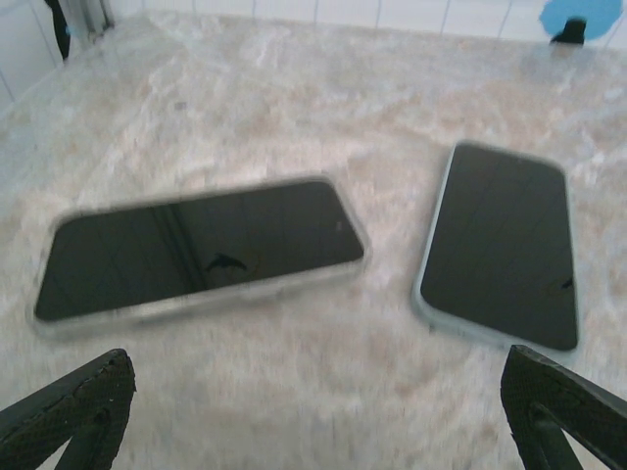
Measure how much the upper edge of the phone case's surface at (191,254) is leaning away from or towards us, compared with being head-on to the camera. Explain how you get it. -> Normal (right, down, forward): [0.03, -0.69, -0.73]
Result: 42° away
